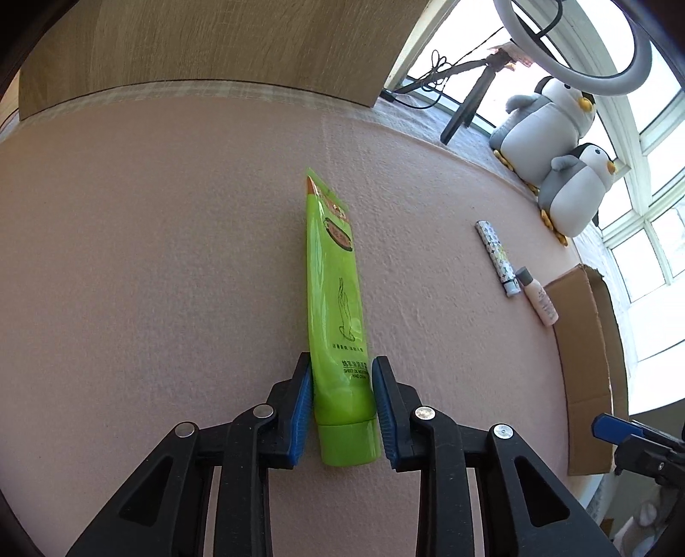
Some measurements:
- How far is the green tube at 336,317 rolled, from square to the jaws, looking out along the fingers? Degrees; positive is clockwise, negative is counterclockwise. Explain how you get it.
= Ends: upper 322,167; lower 352,465
Axis, lower to upper (right, down, forward): (-0.10, -0.90, 0.41)
Fingers: (0.00, -0.21, 0.98)
Result: -7
